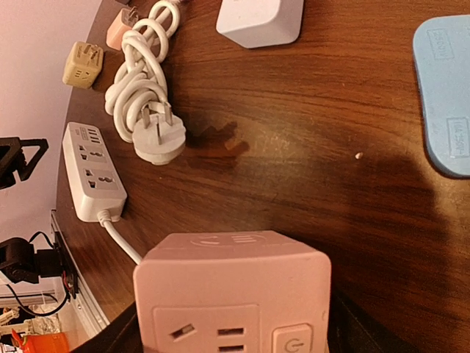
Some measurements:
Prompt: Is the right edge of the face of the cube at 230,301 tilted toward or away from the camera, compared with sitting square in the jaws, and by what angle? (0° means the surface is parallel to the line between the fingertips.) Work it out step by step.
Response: Normal (right, down, forward): (0.07, -0.15, -0.99)
Line between the fingertips: (1.00, -0.02, -0.03)
Result: 5° away

